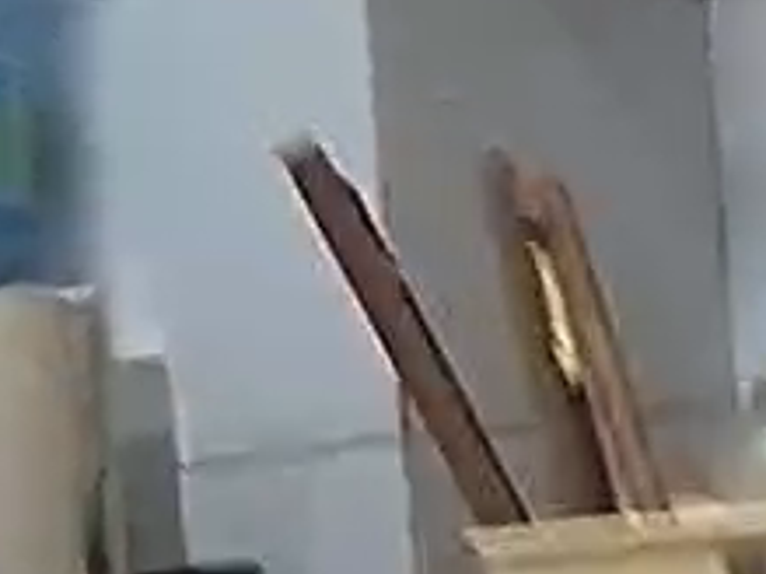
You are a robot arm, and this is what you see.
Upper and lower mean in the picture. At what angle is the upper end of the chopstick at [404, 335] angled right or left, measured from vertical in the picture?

28 degrees left

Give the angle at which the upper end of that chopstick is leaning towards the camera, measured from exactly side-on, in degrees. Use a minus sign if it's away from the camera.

-7

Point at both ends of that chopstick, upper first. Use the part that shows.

[300, 138] and [509, 533]

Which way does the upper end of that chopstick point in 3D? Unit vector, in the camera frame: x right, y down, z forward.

(-0.46, -0.88, 0.14)

